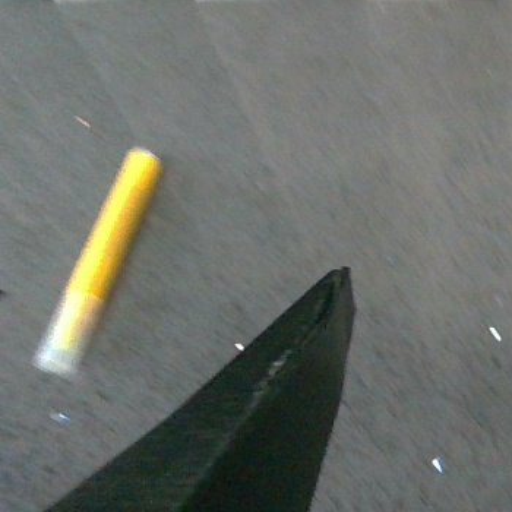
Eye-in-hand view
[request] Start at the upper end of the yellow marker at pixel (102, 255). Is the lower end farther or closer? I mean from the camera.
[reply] closer
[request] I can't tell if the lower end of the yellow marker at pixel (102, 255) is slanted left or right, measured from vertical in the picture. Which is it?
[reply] left
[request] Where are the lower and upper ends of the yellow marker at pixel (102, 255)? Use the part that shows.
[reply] (51, 372) and (148, 151)
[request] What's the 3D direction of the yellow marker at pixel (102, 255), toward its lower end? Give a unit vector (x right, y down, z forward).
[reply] [-0.19, 0.86, -0.48]
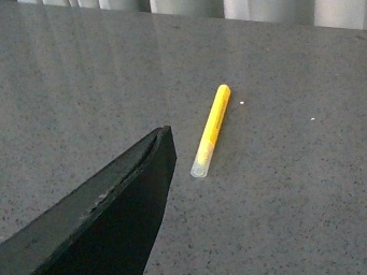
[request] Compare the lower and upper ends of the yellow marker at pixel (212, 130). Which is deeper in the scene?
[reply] the upper end
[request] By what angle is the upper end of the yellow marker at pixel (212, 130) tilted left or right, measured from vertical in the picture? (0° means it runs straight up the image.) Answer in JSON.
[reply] {"direction": "right", "degrees": 17}
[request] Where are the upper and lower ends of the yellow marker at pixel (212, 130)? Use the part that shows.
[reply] (226, 84) and (197, 177)
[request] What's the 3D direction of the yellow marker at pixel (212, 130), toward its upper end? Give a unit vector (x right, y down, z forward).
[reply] [0.25, -0.72, 0.65]
